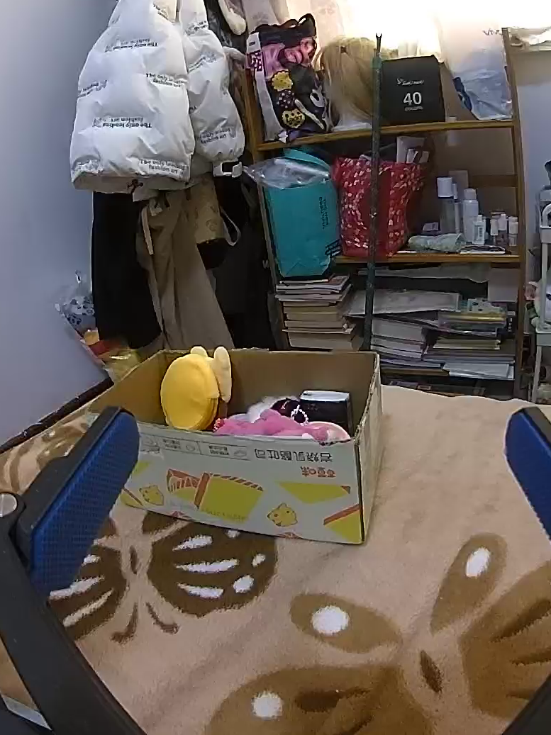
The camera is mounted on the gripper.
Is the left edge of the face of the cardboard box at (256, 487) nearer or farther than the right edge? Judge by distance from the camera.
farther
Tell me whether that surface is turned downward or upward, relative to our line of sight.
downward
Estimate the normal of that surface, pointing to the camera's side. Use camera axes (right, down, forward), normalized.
[-0.30, 0.48, -0.82]
